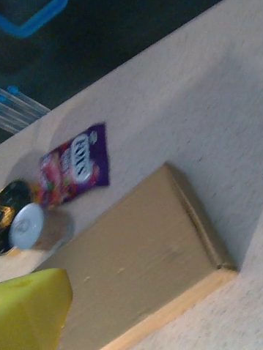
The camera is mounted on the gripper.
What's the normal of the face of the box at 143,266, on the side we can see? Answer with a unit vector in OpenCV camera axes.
x=-0.64, y=-0.31, z=-0.70

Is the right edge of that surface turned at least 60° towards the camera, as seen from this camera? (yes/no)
No

